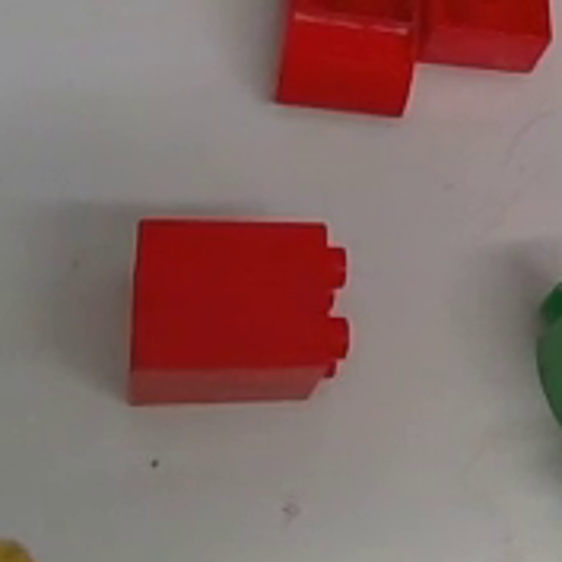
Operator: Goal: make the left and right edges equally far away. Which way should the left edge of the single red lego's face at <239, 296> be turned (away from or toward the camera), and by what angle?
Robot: turn it 5 deg away from the camera
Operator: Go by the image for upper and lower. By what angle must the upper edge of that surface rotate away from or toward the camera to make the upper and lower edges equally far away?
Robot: turn it 15 deg toward the camera
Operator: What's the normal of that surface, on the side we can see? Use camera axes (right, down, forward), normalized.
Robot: [0.12, -0.26, -0.96]
